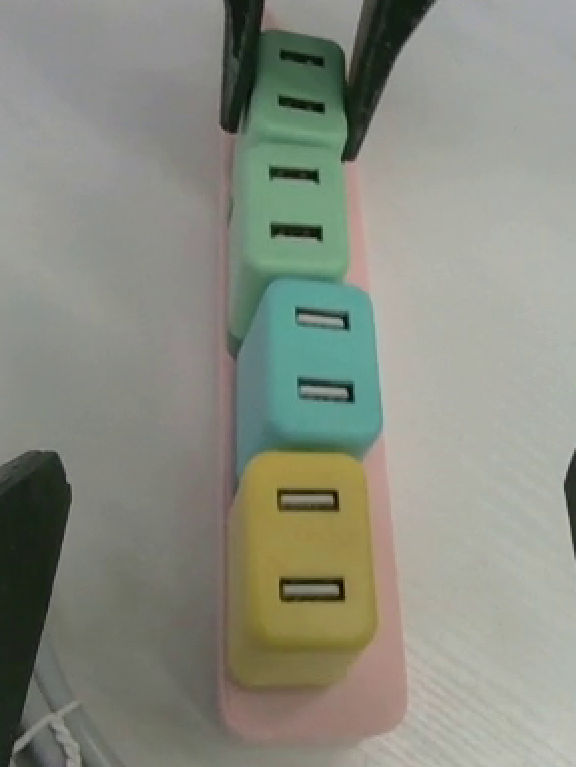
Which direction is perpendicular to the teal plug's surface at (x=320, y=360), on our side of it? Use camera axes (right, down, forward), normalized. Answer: x=0.17, y=-0.46, z=-0.87
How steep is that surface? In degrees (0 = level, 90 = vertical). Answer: 3 deg.
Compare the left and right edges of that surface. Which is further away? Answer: Right.
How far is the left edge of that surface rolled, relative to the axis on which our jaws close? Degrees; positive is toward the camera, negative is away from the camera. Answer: 12
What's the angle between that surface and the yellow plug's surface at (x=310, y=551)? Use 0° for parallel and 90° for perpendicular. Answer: 3 deg.
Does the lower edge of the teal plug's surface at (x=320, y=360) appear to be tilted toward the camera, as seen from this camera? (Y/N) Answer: Y
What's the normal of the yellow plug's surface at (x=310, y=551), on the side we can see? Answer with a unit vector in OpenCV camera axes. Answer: x=0.13, y=-0.44, z=-0.89
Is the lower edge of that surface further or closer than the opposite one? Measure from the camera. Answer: Closer.
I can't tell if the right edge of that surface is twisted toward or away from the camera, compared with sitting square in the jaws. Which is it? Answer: Away.
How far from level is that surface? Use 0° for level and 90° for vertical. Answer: 3 deg.
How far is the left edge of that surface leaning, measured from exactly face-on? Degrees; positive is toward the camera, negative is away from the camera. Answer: 9
